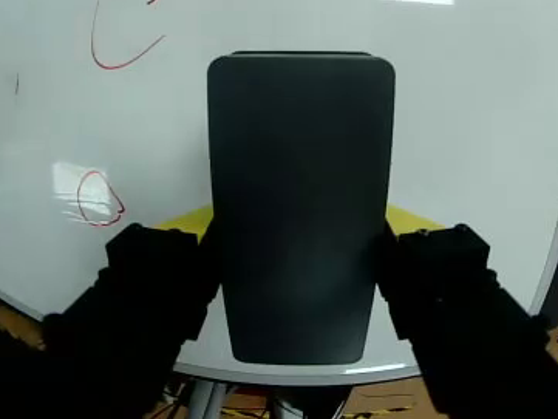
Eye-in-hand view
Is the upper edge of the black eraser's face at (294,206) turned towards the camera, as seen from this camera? Yes.
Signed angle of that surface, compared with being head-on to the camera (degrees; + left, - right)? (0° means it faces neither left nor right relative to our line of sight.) 1
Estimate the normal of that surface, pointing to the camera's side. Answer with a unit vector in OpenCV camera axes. [-0.06, 0.40, -0.92]
